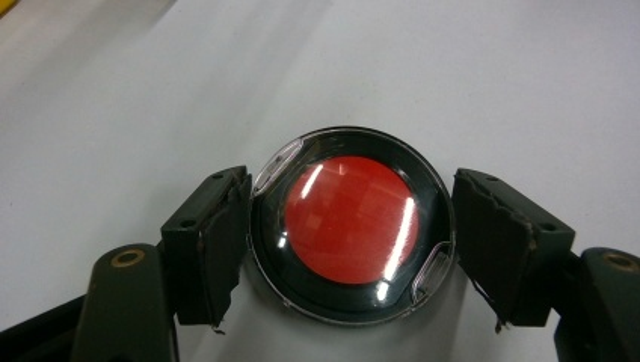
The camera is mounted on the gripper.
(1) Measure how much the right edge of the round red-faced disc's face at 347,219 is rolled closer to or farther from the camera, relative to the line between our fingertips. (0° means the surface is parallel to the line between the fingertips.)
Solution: farther by 1 deg
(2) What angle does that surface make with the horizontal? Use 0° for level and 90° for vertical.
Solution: 3 deg
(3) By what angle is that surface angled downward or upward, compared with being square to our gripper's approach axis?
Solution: up by 38 deg
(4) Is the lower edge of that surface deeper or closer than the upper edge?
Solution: closer
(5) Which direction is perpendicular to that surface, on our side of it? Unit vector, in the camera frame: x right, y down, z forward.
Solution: (0.01, -0.36, -0.93)
